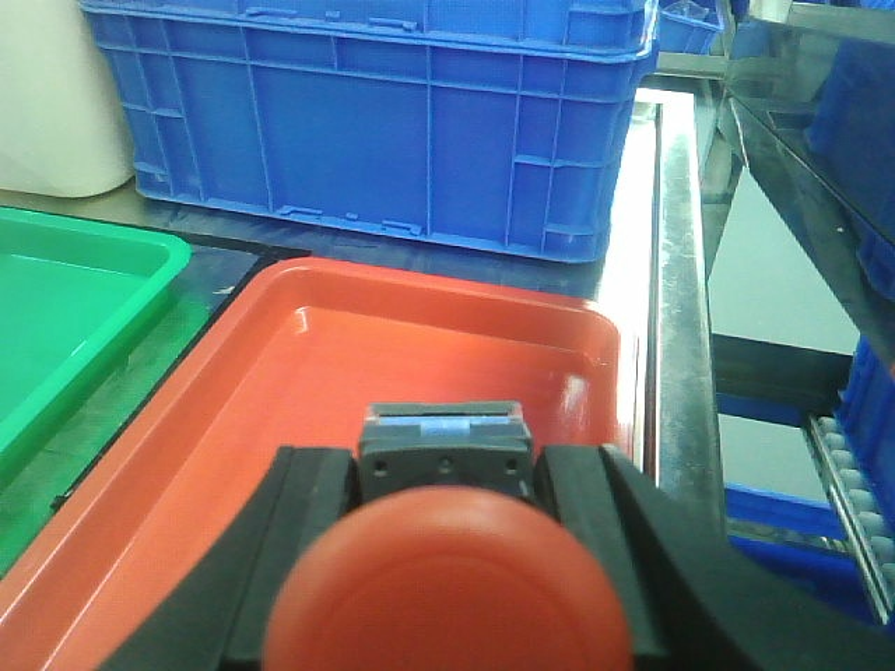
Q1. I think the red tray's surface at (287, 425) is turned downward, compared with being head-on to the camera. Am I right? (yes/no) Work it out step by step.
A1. Normal (right, down, forward): (0.02, -0.76, -0.65)
Result: No.

